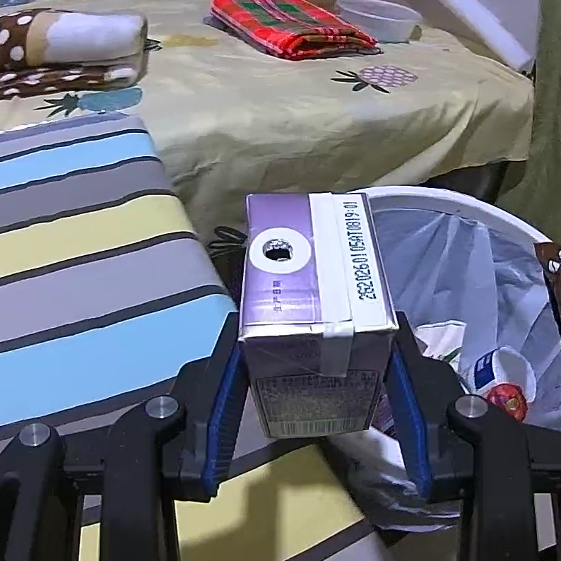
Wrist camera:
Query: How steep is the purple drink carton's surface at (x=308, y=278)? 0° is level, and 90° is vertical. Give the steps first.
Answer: Normal (right, down, forward): (-0.02, -0.61, -0.79)
Up: (0.10, -0.69, -0.72)
Result: 9°
